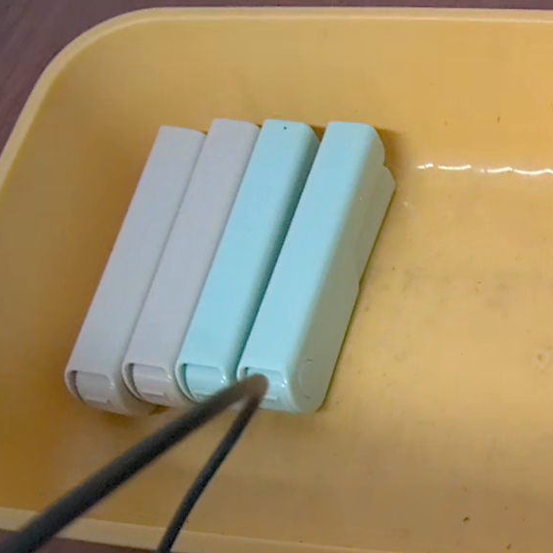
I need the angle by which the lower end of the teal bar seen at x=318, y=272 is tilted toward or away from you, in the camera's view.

32 degrees toward

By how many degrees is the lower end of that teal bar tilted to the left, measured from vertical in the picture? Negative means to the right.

18

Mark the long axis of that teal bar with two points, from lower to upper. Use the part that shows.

x=273, y=409 and x=367, y=124

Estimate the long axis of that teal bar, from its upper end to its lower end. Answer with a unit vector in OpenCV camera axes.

(-0.35, 0.80, -0.49)

